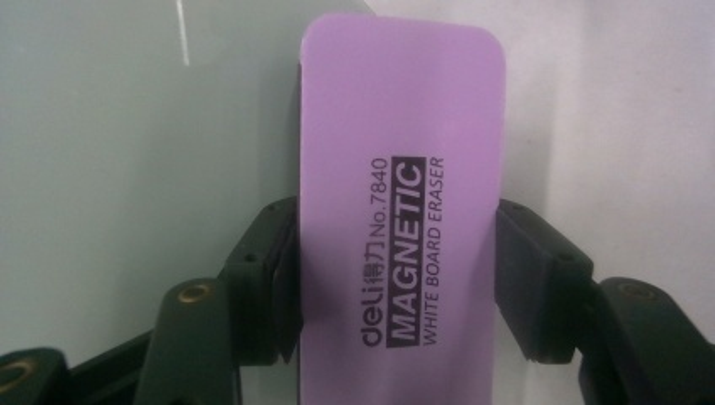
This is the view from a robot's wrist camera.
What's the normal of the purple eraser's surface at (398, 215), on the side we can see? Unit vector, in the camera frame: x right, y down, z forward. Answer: x=0.16, y=0.02, z=-0.99
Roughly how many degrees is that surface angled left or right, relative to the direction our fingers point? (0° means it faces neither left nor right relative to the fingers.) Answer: 10° right
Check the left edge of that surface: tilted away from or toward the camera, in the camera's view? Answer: toward
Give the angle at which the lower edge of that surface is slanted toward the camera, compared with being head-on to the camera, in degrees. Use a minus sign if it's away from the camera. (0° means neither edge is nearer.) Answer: -3
